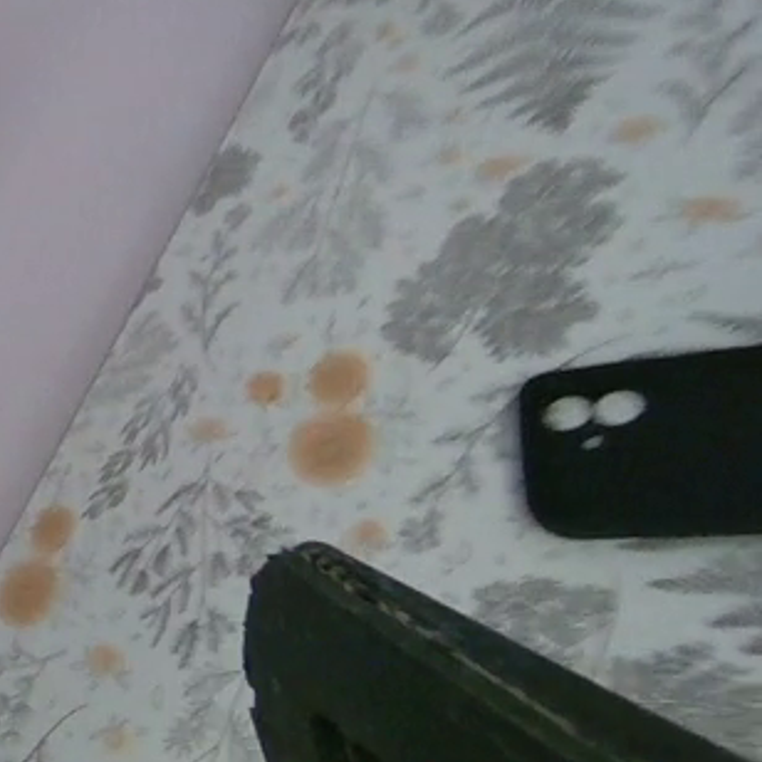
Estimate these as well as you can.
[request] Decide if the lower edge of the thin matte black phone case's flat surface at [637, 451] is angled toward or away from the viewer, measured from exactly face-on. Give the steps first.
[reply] Normal (right, down, forward): x=-0.39, y=-0.53, z=-0.75
Result: Toward the viewer.
